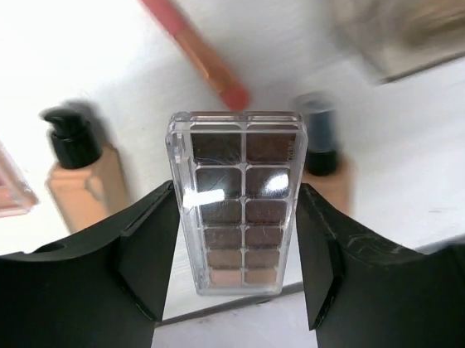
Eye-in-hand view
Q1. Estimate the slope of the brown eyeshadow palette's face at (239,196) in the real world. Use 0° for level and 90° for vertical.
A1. 6 degrees

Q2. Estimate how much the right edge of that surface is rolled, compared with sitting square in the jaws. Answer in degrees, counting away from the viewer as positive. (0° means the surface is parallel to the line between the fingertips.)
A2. 1

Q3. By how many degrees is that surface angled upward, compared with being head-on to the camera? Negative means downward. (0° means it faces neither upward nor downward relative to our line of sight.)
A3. -45

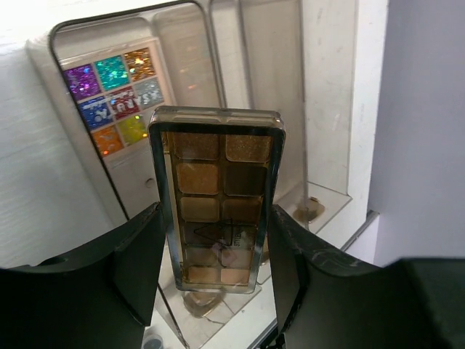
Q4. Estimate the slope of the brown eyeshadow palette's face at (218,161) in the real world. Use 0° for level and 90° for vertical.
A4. 47 degrees

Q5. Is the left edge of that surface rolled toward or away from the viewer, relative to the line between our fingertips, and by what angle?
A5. away by 1 degree

